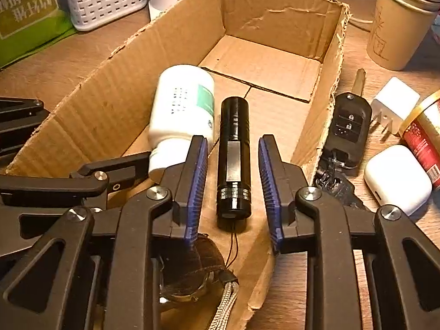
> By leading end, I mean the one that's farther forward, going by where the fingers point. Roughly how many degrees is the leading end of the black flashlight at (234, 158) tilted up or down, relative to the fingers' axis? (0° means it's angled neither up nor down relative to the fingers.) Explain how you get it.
Ends: upper (235, 97); lower (232, 219)
Axis, lower to upper (right, down, forward): [0.06, -0.88, 0.47]
Fingers: [0.04, -0.57, 0.82]
Result: 27° up
